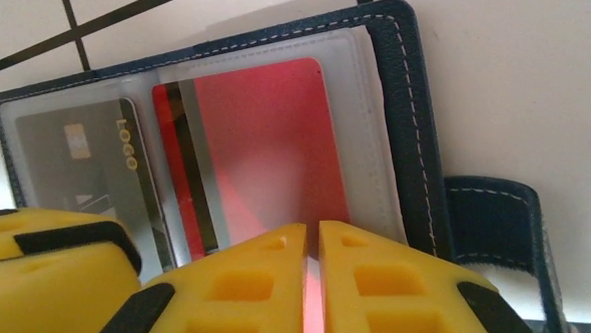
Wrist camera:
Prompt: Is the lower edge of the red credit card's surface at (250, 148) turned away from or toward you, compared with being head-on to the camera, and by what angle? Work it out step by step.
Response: Normal (right, down, forward): (-0.43, 0.33, -0.84)
Result: 20 degrees away

